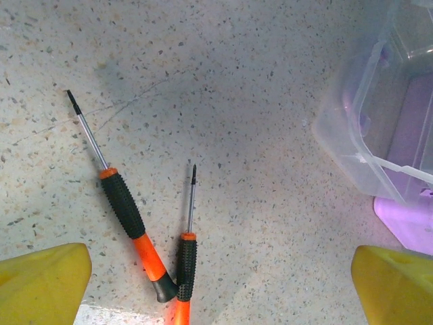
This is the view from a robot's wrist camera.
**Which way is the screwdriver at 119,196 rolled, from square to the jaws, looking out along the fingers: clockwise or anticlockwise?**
anticlockwise

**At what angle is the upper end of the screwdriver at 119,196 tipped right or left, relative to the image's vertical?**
left by 26°

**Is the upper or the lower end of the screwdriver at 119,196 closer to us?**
upper

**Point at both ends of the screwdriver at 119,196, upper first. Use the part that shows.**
68,89 and 170,299

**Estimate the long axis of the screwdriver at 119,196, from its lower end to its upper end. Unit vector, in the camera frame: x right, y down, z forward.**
(-0.37, -0.91, -0.17)

